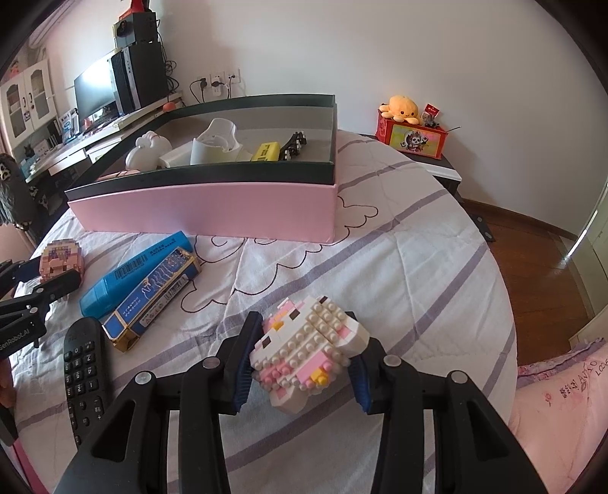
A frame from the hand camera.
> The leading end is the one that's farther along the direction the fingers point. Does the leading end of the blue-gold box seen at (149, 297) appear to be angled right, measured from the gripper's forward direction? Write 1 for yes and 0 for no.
1
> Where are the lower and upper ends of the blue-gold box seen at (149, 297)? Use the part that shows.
(110, 341) and (193, 254)
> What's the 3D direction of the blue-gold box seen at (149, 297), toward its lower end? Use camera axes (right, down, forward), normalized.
x=-0.50, y=0.61, z=-0.61
